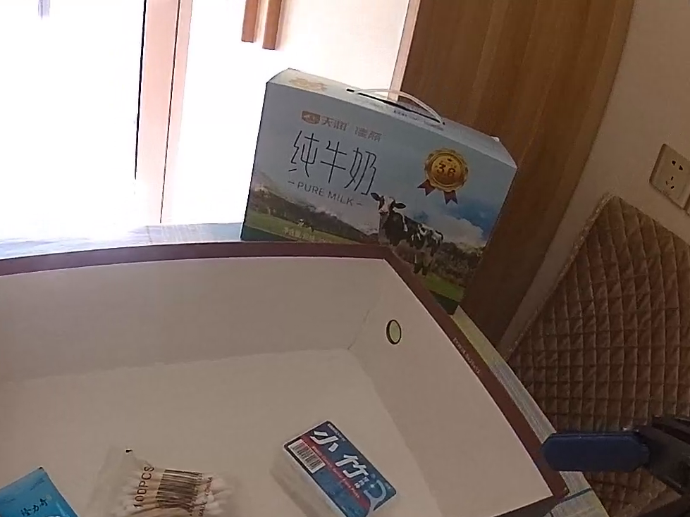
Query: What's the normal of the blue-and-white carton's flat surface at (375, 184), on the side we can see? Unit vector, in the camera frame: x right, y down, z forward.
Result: x=-0.11, y=0.42, z=-0.90
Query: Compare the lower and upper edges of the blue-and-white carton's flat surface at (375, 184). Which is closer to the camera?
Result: the upper edge
